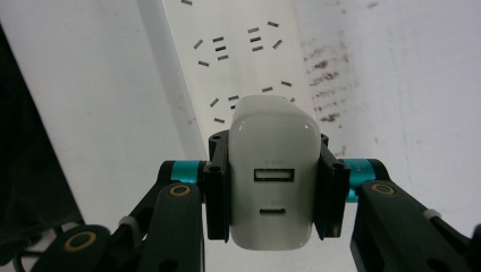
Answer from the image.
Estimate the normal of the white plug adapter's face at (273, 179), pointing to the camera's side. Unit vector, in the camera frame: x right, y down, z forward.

x=-0.01, y=0.24, z=-0.97

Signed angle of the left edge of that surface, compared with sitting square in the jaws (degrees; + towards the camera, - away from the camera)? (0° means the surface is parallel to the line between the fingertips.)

-1

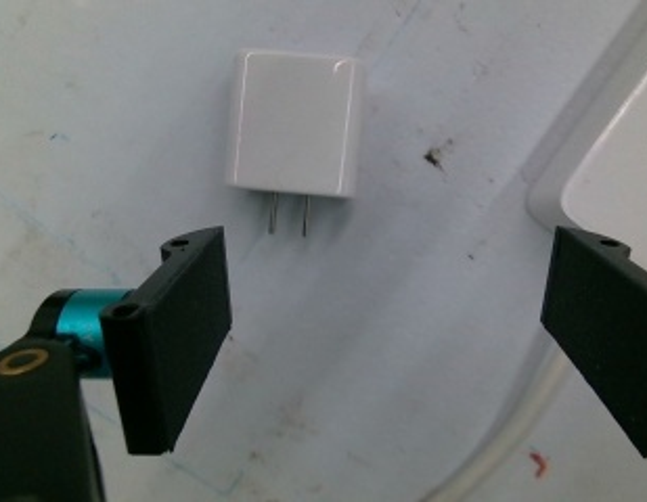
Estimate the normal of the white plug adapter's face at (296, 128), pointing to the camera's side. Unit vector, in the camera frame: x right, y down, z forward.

x=-0.09, y=0.11, z=-0.99

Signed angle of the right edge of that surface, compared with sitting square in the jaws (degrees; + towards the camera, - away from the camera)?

2

